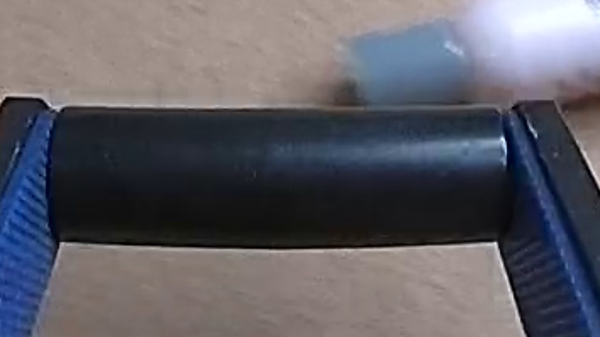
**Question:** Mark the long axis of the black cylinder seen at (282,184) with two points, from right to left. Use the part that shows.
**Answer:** (514,180) and (50,176)

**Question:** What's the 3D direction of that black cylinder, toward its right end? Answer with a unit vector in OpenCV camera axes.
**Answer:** [1.00, 0.01, 0.01]

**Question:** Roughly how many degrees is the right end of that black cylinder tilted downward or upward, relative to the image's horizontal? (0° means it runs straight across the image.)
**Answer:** 0 degrees

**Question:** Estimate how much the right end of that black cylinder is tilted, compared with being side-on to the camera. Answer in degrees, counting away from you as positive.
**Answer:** 0

